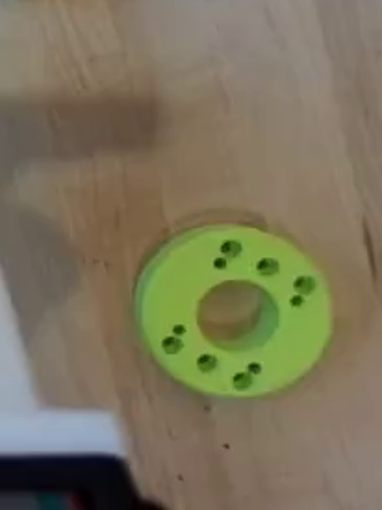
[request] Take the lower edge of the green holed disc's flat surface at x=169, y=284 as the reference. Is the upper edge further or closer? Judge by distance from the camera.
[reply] Closer.
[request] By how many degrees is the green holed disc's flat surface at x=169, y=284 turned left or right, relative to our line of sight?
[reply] 18 degrees right.
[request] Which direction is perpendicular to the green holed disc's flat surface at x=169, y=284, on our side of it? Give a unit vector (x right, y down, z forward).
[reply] x=0.32, y=0.18, z=-0.93
